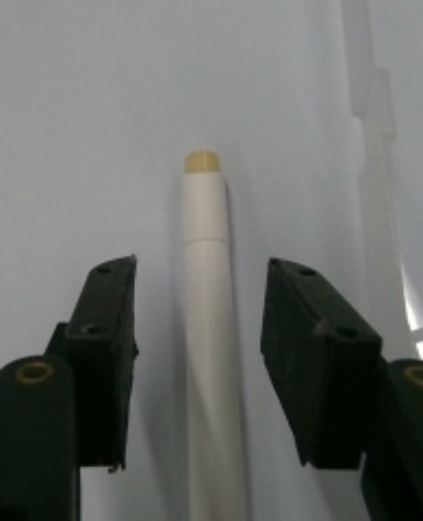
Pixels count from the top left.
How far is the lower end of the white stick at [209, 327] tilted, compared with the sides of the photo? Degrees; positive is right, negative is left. 3
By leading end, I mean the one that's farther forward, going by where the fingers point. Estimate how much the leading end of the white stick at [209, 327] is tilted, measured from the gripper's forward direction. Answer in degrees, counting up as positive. 52
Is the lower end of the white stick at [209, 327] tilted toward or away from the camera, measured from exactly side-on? Toward the camera
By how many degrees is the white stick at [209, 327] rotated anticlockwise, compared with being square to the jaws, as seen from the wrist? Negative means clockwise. 0
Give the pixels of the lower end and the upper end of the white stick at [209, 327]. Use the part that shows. [218, 520] and [201, 152]
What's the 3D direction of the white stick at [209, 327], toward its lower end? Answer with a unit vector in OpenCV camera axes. [0.05, 0.94, -0.34]
